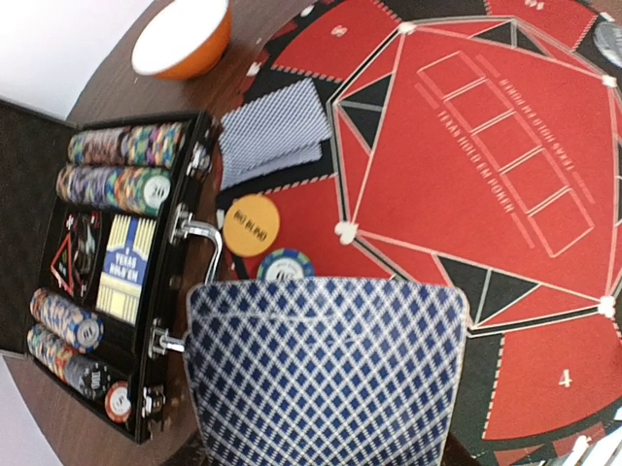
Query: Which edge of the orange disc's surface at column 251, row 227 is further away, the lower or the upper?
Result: The upper edge
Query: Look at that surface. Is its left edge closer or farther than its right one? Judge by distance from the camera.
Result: Farther
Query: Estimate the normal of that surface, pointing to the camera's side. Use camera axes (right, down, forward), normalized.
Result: [-0.25, -0.22, -0.94]
